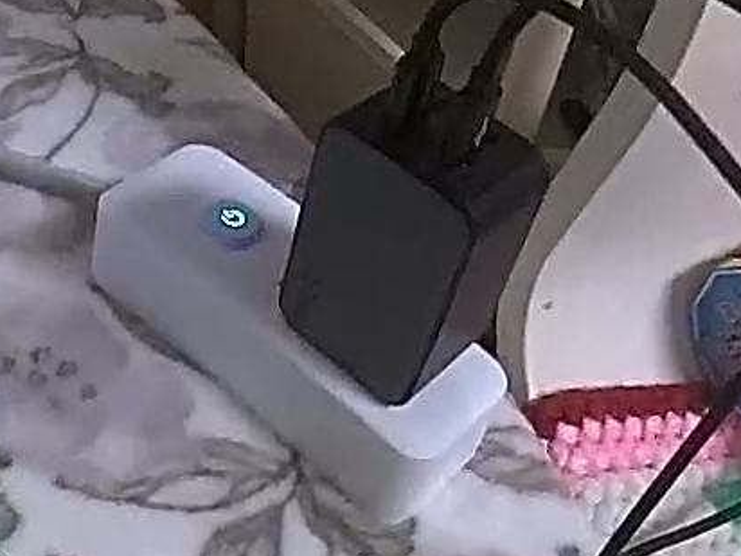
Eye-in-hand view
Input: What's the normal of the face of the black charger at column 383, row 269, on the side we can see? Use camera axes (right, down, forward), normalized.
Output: (-0.55, 0.46, -0.69)
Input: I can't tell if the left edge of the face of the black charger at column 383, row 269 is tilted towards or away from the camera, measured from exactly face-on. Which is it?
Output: Away
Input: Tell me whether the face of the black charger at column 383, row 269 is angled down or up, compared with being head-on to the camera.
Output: Down
